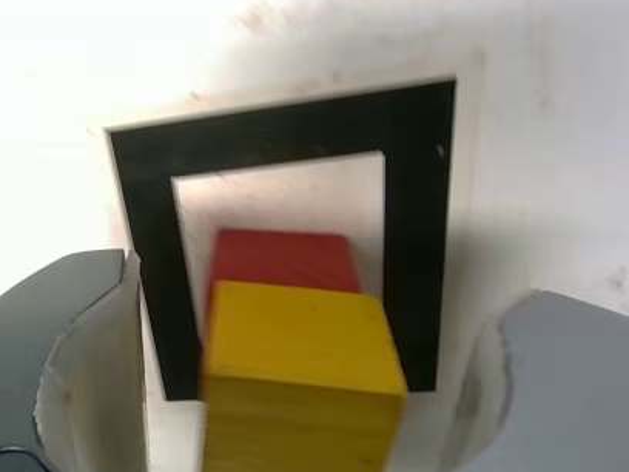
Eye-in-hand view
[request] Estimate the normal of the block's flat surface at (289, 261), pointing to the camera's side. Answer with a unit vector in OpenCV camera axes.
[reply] (0.11, -0.88, -0.46)
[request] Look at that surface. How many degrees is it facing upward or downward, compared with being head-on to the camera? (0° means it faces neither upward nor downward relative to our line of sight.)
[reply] 60 degrees upward
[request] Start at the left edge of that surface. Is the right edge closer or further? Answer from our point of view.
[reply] further
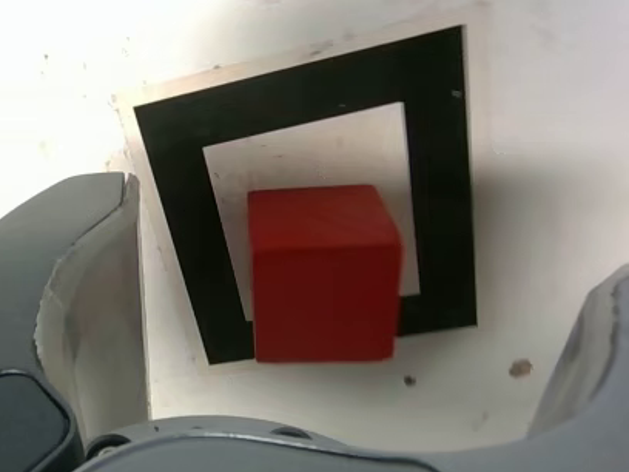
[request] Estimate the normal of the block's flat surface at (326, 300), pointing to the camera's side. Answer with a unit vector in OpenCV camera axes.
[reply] (0.13, 0.49, -0.86)
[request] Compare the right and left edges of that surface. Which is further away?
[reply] the right edge
